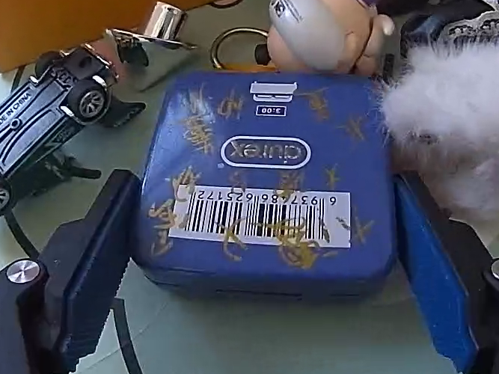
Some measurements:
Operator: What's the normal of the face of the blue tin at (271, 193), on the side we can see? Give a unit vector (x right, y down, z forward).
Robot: [-0.11, -0.41, -0.91]
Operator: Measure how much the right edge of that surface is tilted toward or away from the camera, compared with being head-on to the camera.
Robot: Toward the camera by 4 degrees
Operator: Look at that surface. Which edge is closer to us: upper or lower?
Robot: The lower edge
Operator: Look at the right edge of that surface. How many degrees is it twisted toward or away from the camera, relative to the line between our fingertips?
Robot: Toward the camera by 6 degrees
